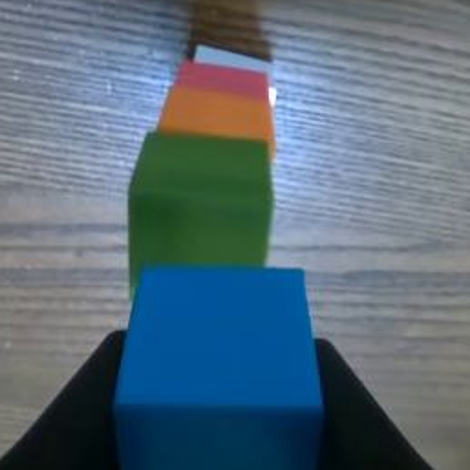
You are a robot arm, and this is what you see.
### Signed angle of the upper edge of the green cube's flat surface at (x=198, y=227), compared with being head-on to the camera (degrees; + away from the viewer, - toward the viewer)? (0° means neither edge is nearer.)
-30

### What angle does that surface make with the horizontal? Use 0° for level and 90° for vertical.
2°

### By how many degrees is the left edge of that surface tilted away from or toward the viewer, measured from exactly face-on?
away by 5°

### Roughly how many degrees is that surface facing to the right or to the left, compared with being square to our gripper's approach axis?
left by 2°

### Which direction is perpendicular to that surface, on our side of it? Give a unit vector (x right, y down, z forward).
[-0.03, 0.51, -0.86]

